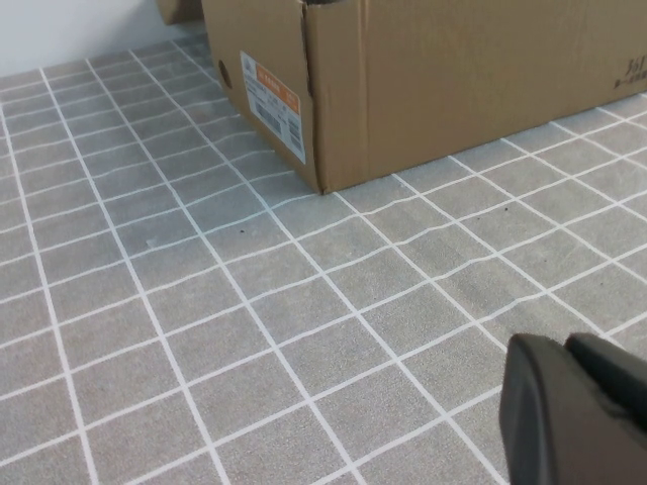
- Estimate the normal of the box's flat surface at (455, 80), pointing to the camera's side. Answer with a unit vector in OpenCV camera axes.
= x=0.46, y=0.54, z=-0.71
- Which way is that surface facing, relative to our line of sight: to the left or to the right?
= right
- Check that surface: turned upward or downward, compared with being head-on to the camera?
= down
